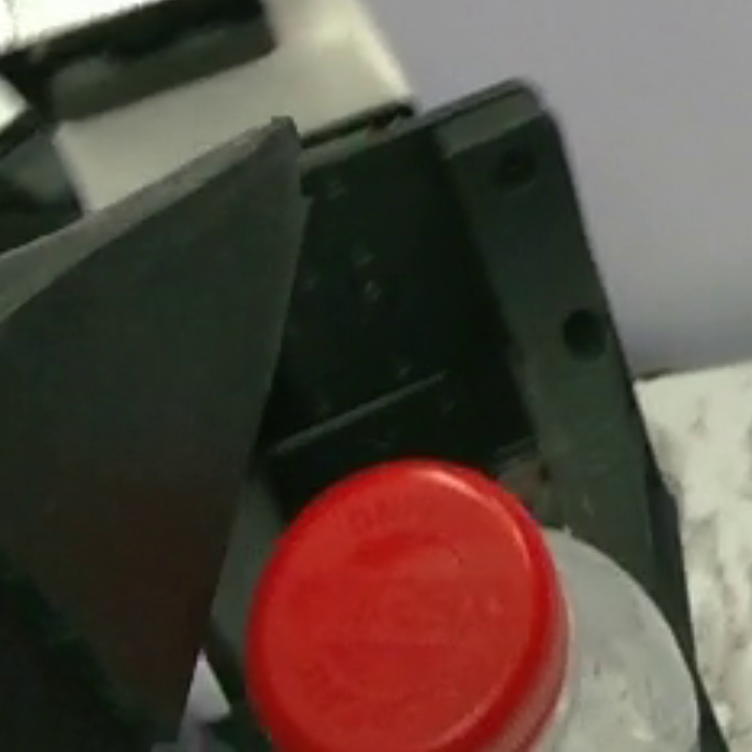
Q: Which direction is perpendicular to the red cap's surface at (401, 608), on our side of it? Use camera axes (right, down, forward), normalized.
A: x=-0.26, y=-0.44, z=-0.86
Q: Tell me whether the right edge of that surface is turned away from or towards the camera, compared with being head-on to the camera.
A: towards
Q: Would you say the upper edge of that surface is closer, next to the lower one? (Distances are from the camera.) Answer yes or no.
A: no
